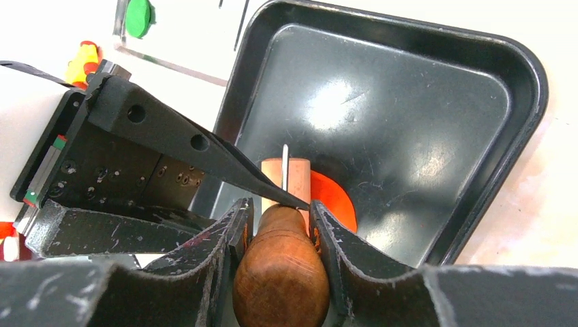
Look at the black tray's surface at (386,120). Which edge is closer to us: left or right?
the right edge
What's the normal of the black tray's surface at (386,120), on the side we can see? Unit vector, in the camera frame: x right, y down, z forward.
[-0.59, -0.02, -0.81]
